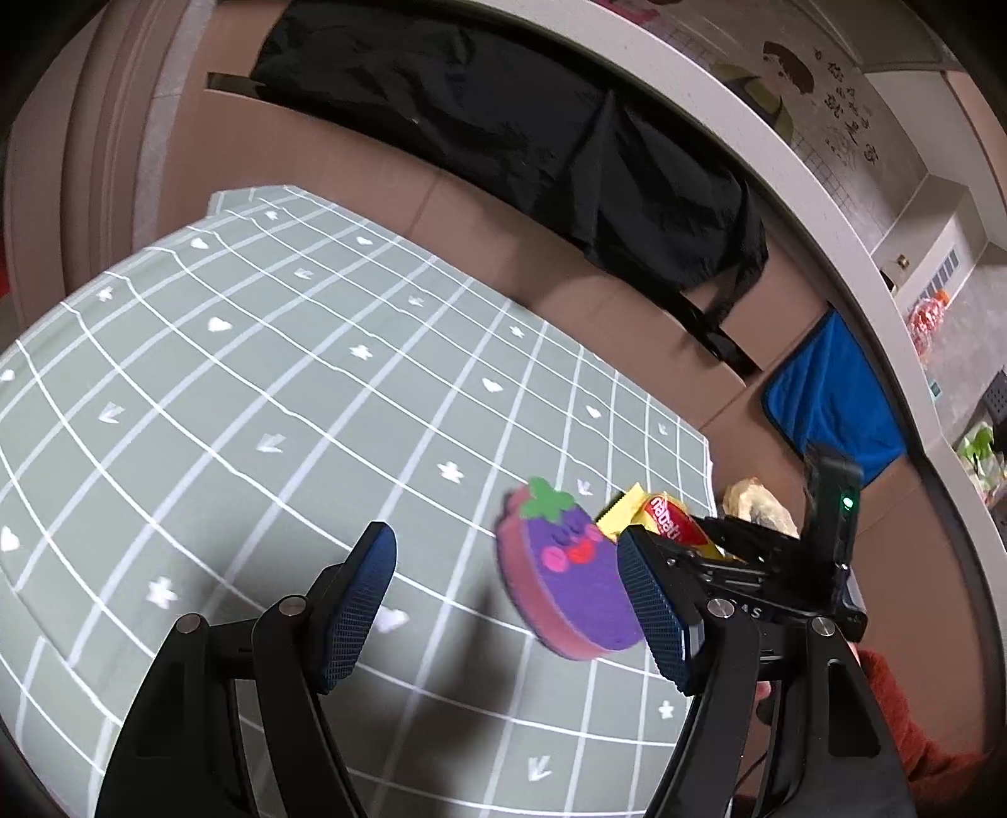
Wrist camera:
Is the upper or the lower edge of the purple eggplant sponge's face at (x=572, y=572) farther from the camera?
Upper.
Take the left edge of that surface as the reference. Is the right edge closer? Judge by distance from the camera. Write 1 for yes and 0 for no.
0
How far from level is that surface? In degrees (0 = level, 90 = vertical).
2°.
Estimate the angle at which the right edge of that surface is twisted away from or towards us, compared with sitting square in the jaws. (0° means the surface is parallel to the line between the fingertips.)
27° away.
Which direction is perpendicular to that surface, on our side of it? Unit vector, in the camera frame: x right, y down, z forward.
(0.46, -0.65, -0.61)
